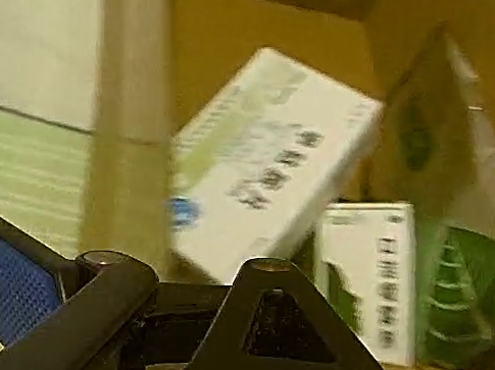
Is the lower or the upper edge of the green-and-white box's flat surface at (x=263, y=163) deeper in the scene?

Upper

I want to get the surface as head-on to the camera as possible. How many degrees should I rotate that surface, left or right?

Turn it 4° left

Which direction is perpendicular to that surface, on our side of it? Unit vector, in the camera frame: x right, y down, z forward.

x=0.04, y=-0.65, z=-0.76

